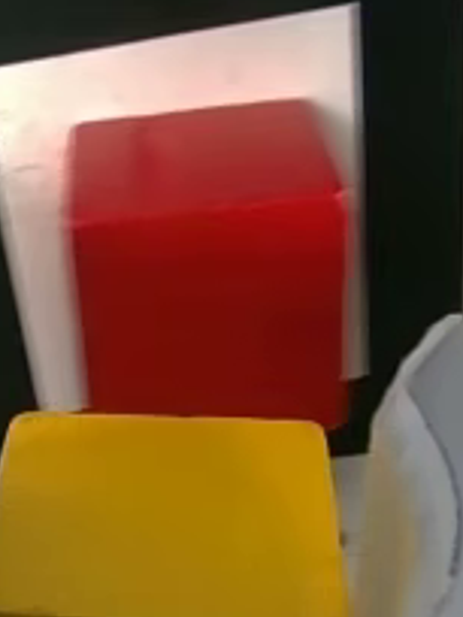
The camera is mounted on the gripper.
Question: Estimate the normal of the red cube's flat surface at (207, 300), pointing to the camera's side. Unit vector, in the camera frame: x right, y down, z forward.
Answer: (0.09, 0.46, -0.88)

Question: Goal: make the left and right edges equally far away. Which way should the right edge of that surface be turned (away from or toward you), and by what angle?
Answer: turn it 5 degrees toward me

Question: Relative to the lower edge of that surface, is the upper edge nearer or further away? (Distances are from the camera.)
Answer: nearer

